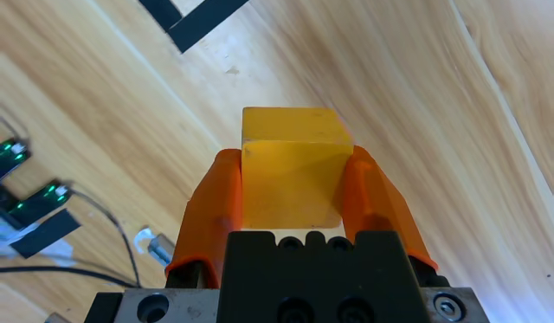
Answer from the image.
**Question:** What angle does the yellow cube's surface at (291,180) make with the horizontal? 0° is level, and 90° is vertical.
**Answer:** 6 degrees

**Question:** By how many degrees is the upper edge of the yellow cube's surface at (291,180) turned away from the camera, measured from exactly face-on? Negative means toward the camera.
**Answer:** -35

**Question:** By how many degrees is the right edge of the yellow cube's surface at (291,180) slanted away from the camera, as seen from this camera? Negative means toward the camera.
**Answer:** 6

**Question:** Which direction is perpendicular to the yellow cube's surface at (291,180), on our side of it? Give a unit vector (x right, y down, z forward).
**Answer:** (0.04, 0.53, -0.85)

